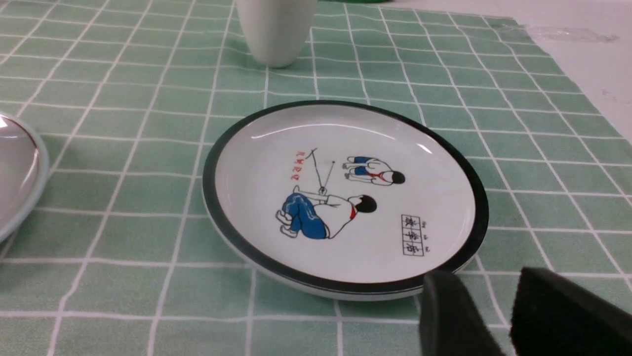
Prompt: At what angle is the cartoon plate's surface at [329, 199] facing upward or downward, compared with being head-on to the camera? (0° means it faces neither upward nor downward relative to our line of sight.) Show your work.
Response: Normal (right, down, forward): (0.09, -0.73, -0.67)
Result: 45° upward

